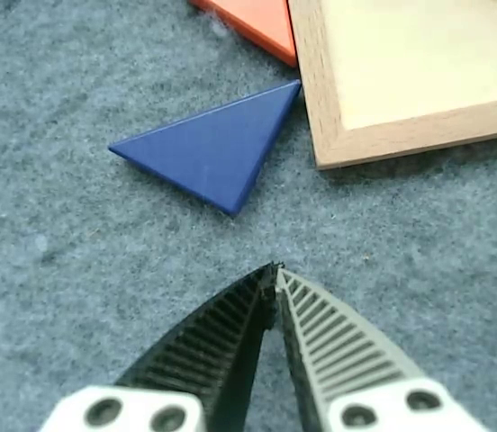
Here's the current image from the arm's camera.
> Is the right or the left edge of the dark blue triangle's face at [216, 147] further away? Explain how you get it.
Normal (right, down, forward): x=-0.16, y=-0.05, z=-0.99
Result: Left.
